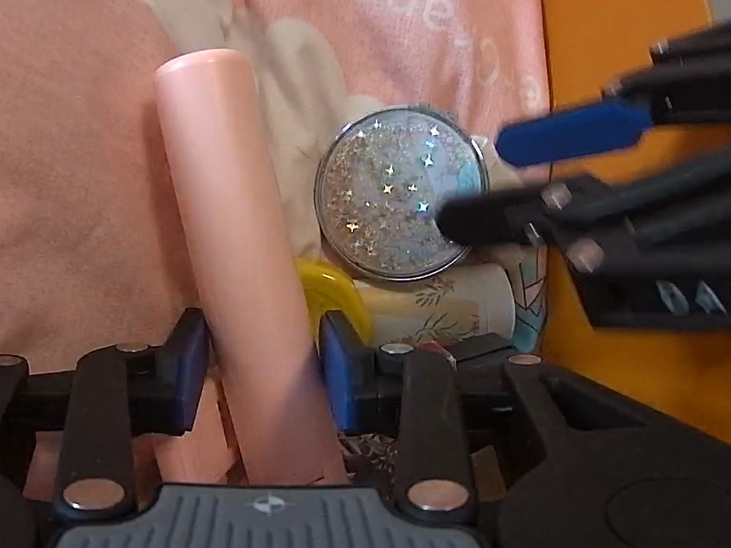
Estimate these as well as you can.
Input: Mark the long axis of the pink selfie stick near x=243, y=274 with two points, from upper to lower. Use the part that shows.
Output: x=186, y=54 and x=304, y=491
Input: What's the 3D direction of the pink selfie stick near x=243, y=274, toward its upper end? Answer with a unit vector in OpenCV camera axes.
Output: (-0.25, -0.96, -0.14)
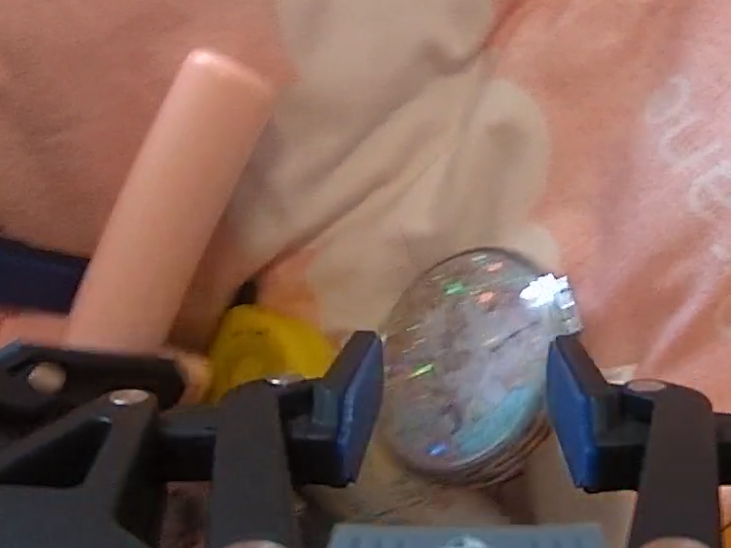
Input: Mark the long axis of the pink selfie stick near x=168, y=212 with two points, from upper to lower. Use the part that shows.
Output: x=238, y=64 and x=106, y=363
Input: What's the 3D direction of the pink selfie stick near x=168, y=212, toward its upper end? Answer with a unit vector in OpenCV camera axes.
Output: (0.41, -0.91, -0.04)
